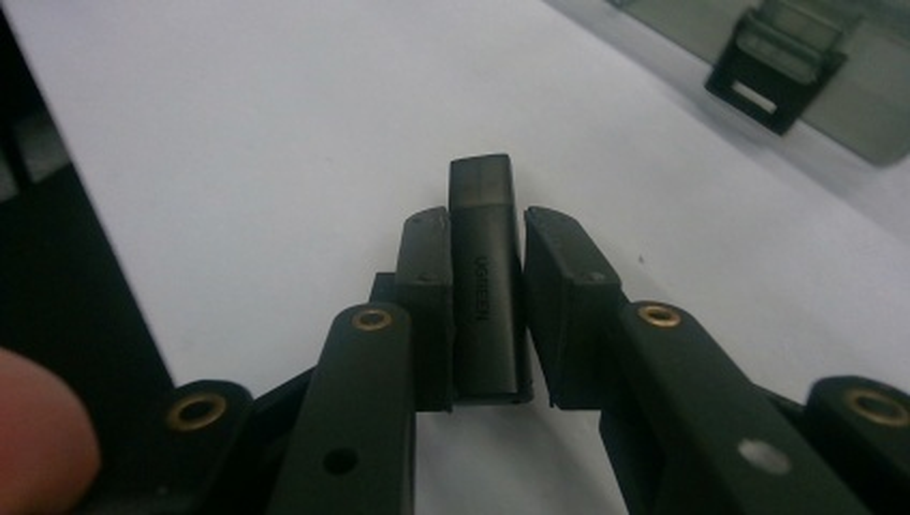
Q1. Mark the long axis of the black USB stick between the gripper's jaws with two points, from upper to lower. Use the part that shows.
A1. (477, 157) and (495, 403)

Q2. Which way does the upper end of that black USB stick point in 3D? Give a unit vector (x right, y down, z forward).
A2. x=-0.04, y=-0.90, z=0.44

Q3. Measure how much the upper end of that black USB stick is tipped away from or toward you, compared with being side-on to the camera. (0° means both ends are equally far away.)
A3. away by 25 deg

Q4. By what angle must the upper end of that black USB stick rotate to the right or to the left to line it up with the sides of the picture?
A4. turn it right by 4 deg

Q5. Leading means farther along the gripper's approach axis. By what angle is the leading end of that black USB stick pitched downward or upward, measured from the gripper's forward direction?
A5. up by 47 deg

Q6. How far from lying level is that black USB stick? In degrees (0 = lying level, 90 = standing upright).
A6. 1 deg

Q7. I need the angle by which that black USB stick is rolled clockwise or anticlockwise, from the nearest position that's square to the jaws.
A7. anticlockwise by 3 deg

